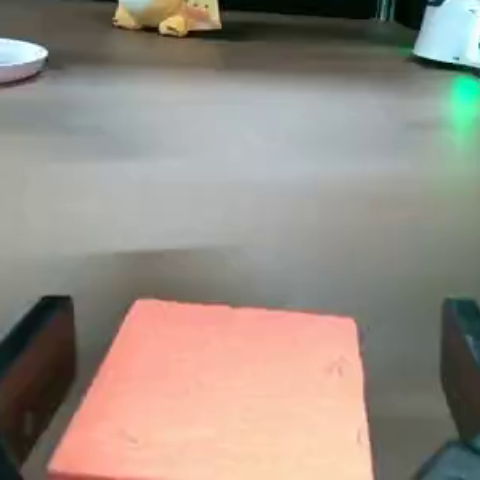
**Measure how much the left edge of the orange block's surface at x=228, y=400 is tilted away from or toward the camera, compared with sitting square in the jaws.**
Toward by 4 deg.

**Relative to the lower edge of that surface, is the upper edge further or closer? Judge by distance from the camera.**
Further.

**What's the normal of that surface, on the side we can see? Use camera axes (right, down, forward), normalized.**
(0.04, -0.89, -0.45)

